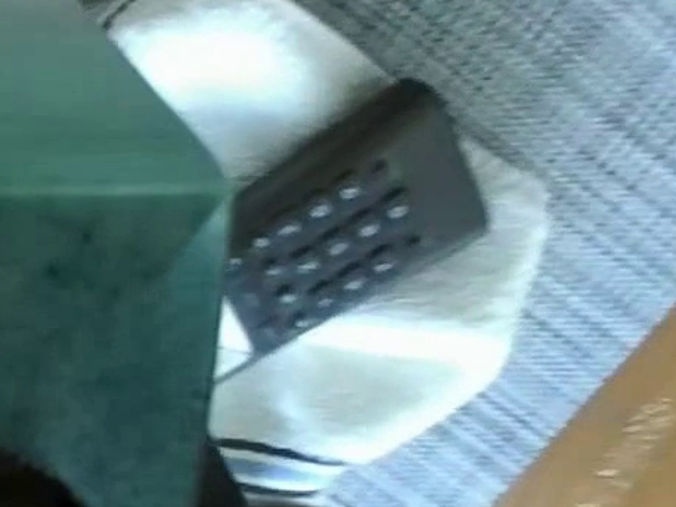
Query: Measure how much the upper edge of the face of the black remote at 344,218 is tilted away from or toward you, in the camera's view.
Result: 18° toward me
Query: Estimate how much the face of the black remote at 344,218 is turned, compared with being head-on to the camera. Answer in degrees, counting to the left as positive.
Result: -27
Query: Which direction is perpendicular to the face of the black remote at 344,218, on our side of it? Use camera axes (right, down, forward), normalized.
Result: [0.43, 0.31, -0.85]
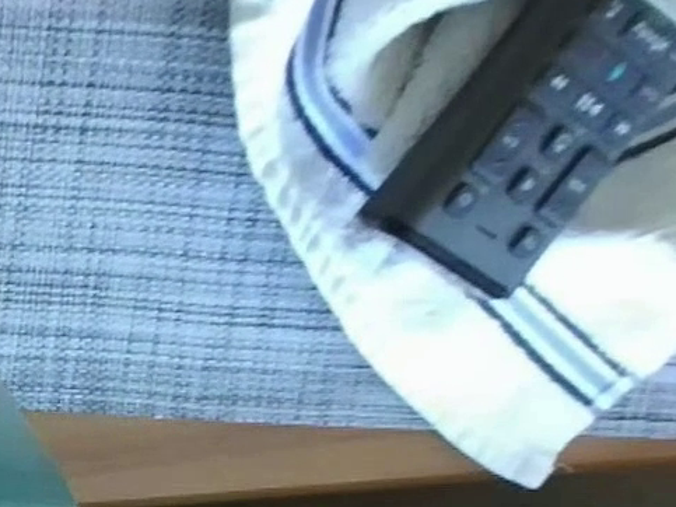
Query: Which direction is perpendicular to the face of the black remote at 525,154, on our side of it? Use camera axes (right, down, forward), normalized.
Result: [0.44, 0.23, -0.87]
